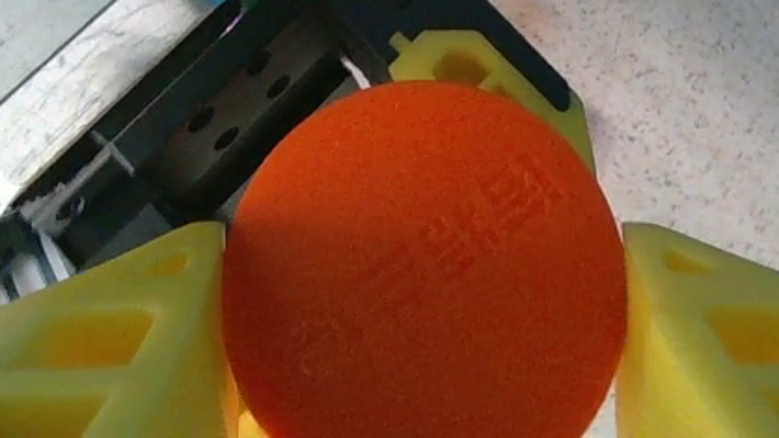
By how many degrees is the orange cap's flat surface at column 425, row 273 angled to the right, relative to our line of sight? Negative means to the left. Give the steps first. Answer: Normal (right, down, forward): [-0.04, -0.03, -1.00]
Result: 0
